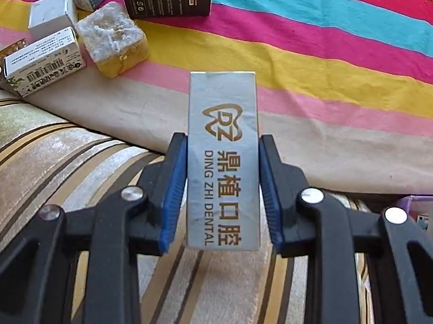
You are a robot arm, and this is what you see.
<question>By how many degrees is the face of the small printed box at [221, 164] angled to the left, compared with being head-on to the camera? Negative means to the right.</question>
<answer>0</answer>
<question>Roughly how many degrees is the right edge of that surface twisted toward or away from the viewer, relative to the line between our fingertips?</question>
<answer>0°.</answer>
